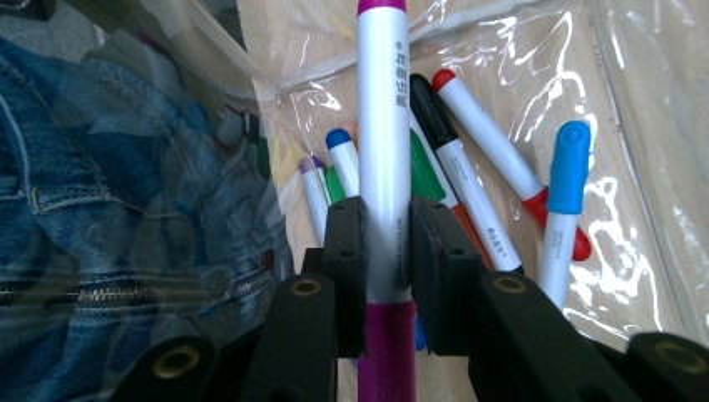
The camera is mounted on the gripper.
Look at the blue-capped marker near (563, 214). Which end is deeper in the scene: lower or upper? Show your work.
Ends: lower (550, 305); upper (575, 121)
Axis, upper to lower (right, down, forward): [-0.04, 0.99, 0.16]
Result: lower
